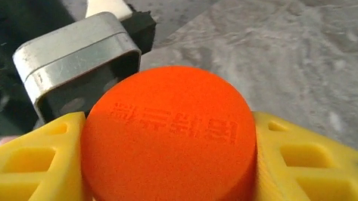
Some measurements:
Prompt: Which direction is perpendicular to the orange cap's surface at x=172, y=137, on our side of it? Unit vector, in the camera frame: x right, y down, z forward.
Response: [0.00, -0.61, -0.79]

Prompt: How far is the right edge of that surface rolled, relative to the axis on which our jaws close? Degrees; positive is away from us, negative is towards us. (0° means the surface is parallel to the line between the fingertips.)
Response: -1

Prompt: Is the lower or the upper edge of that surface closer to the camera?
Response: the lower edge

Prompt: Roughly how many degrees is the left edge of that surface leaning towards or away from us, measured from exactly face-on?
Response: 1° away from us

